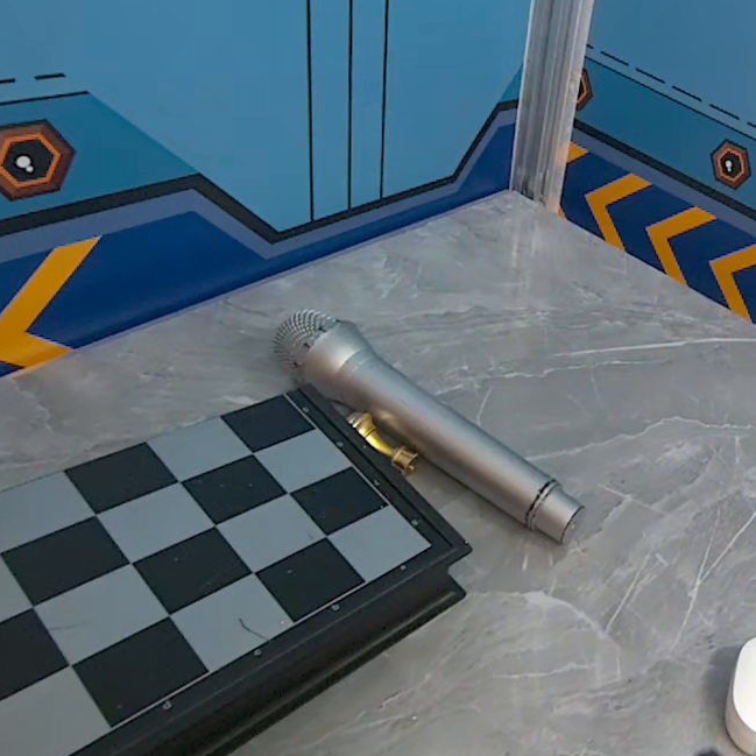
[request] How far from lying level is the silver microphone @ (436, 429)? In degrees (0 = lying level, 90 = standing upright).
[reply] 5 deg
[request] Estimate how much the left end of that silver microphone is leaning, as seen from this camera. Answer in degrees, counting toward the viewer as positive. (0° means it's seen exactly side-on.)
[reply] -25
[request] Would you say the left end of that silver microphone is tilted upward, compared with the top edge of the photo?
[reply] yes
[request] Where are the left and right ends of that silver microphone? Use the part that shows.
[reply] (283, 320) and (573, 527)
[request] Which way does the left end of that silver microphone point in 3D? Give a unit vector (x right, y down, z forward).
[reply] (-0.70, -0.52, 0.49)
